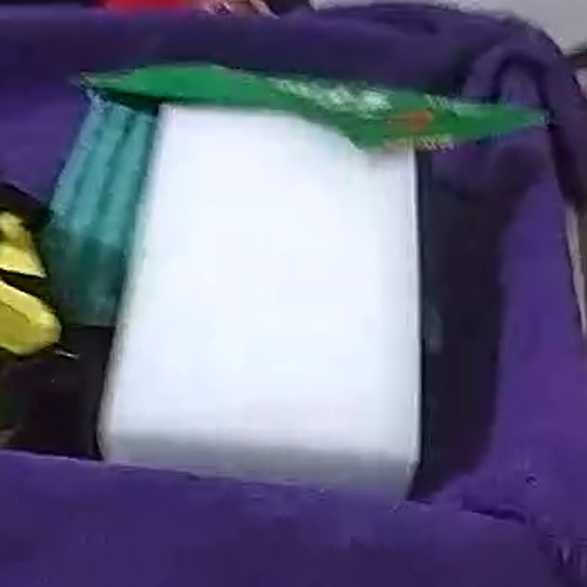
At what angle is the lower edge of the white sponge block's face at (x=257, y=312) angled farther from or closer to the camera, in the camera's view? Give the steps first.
Normal (right, down, forward): [0.03, -0.63, -0.77]
Result: 38 degrees closer
